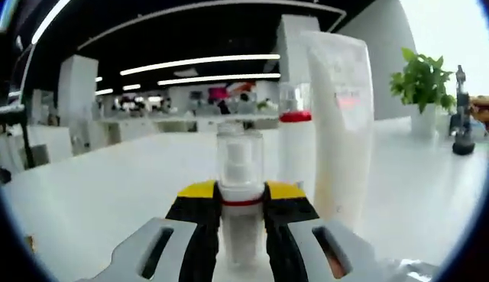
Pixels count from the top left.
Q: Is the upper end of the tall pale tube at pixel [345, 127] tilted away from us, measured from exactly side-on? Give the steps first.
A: Ends: upper [331, 26]; lower [333, 229]
Axis, lower to upper (right, down, forward): x=-0.06, y=-0.98, z=-0.16
Result: No
